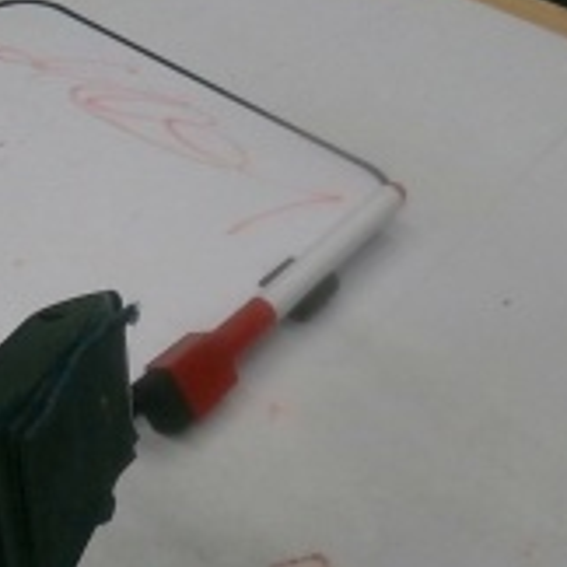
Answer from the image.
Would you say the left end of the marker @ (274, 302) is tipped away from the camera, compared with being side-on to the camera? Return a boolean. False
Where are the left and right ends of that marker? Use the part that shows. (144, 418) and (401, 188)
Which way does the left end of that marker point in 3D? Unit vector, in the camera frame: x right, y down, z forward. [-0.52, 0.46, -0.72]
